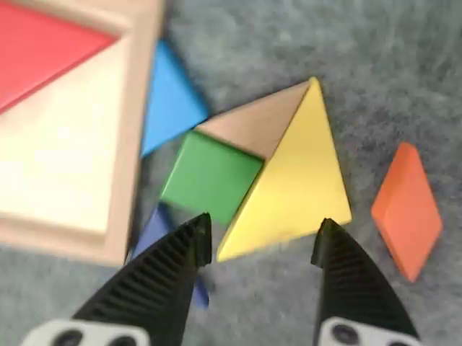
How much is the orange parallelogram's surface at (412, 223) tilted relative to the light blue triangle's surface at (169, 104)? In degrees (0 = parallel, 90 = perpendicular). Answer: 13°
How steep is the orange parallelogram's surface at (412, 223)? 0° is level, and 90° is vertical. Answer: 11°
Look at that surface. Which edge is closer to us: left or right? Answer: the left edge
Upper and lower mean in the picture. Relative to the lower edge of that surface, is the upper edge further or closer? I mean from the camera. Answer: closer
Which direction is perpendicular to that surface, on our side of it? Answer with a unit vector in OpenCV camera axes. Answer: (0.17, 0.38, -0.91)
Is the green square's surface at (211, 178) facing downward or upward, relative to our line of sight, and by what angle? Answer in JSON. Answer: {"direction": "down", "degrees": 25}
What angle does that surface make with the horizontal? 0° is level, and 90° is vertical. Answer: 1°
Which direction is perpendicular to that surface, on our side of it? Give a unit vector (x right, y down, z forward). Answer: (-0.04, 0.40, -0.91)
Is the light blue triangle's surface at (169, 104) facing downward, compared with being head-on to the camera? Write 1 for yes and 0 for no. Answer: 1
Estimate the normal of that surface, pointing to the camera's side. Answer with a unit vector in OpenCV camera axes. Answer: (-0.05, 0.42, -0.91)
